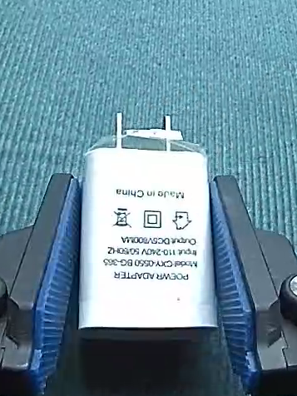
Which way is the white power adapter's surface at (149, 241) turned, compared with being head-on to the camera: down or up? Up
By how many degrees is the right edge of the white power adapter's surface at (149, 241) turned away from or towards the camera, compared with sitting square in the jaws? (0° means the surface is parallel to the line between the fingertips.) 4° away
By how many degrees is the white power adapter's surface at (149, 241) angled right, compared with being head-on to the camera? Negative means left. 6
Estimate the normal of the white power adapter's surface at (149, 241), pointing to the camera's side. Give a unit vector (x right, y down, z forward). x=0.11, y=-0.36, z=-0.93
